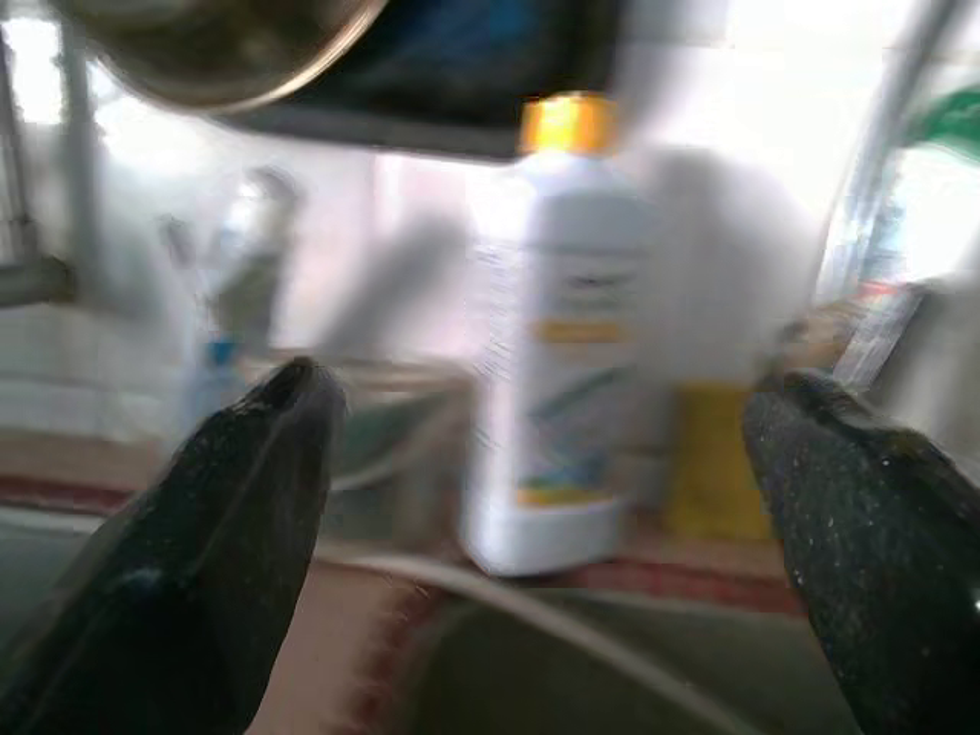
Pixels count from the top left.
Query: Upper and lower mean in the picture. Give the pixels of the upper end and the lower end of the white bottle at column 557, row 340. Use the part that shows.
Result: column 566, row 93 and column 548, row 579
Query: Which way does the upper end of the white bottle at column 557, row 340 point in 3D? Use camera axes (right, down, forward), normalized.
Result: [0.02, -0.98, -0.21]
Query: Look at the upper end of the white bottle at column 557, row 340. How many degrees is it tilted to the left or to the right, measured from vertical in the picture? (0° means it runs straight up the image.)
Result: To the right by 2°
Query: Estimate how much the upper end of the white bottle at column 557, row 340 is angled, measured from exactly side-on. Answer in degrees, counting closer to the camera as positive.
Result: 11
